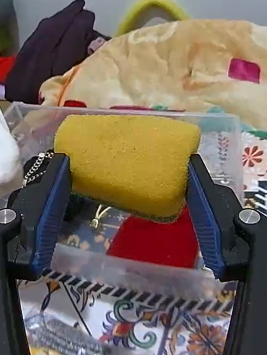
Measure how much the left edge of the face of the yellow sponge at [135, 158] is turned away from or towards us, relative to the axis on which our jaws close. Away by 8 degrees.
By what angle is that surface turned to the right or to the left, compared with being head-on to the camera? Left by 6 degrees.
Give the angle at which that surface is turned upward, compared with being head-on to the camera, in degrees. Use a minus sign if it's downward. 21
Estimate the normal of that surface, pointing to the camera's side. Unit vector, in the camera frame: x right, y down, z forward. [-0.11, -0.30, -0.95]
